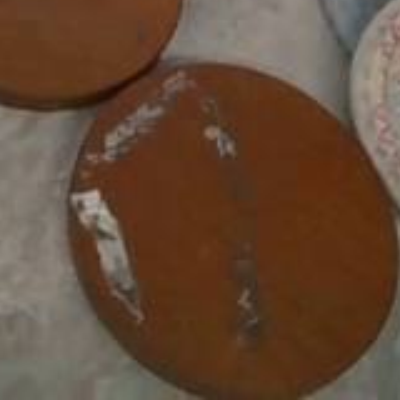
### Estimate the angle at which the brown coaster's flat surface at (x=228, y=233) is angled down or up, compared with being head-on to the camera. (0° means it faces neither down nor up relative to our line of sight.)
up by 21 degrees

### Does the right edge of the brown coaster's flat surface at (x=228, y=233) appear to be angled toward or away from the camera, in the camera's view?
away from the camera

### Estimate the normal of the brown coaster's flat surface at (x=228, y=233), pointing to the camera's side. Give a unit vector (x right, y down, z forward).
(0.24, -0.37, -0.90)

